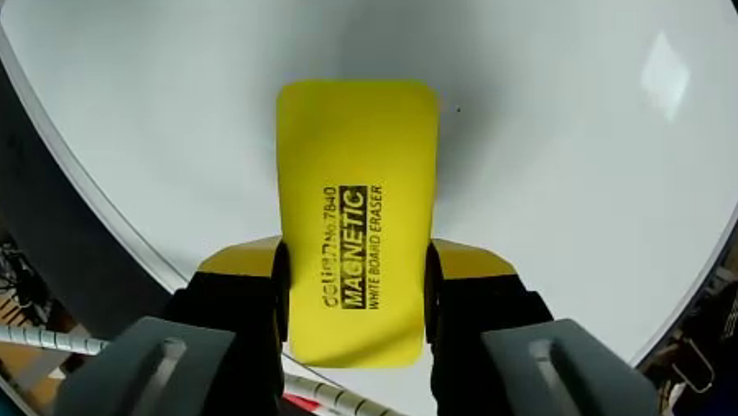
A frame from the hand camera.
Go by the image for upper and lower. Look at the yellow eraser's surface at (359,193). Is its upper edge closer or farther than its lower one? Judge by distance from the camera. Closer.
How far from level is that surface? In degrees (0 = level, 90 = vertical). 4 deg.
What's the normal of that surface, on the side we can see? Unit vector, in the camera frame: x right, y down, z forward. x=0.02, y=0.26, z=-0.97
